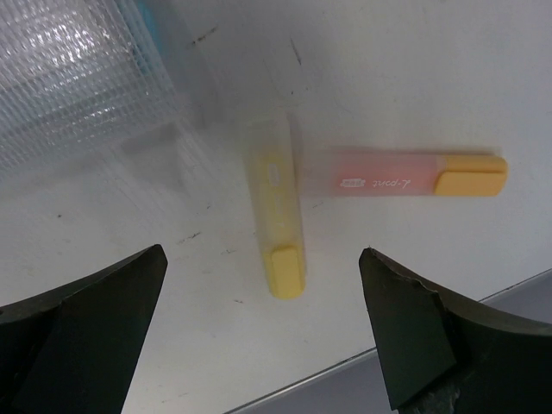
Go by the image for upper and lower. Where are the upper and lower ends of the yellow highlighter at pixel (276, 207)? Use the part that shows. (262, 115) and (289, 298)
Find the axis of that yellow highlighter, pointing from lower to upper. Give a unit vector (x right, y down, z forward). (-0.14, -0.91, -0.39)
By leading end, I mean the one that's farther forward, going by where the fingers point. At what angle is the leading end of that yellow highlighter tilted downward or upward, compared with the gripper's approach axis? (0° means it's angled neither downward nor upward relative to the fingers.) 63 deg upward
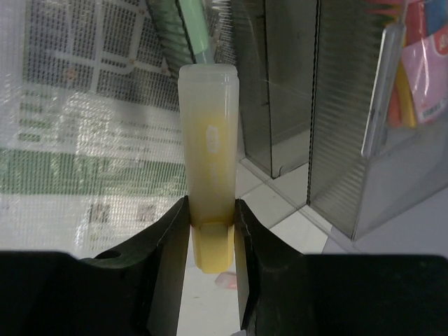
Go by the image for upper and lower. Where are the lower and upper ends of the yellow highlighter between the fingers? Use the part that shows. (213, 272) and (208, 64)
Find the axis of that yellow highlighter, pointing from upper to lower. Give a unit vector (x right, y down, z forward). (0.00, 0.93, 0.37)
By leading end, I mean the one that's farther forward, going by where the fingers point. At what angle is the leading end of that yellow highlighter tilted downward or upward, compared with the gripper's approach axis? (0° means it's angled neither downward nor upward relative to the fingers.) 62 deg upward
